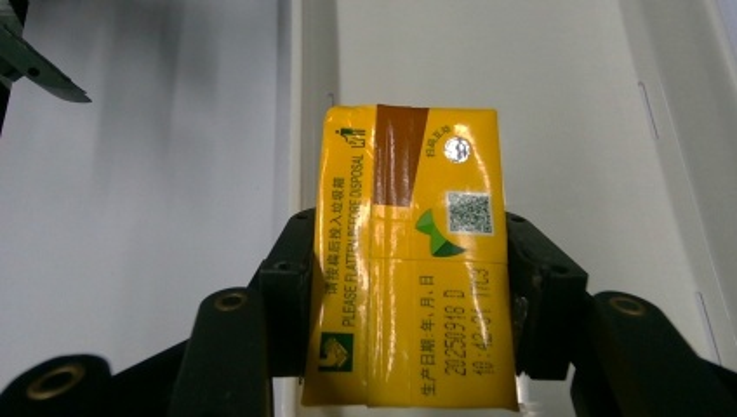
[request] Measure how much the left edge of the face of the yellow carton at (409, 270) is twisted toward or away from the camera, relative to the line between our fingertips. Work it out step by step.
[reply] Normal (right, down, forward): x=-0.04, y=-0.28, z=-0.96
Line between the fingertips: x=1.00, y=0.01, z=0.01
Result: Away by 3°
